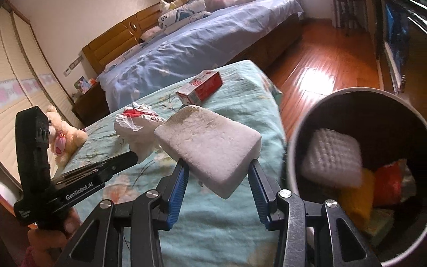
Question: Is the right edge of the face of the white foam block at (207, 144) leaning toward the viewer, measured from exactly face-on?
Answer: Yes.

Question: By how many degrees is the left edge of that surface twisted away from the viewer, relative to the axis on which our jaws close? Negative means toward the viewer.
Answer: 10

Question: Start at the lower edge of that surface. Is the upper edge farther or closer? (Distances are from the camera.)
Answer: Farther.

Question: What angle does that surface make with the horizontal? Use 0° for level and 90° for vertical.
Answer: 11 deg.

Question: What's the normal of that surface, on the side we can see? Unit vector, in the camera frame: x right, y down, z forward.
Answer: [-0.18, -0.66, -0.73]

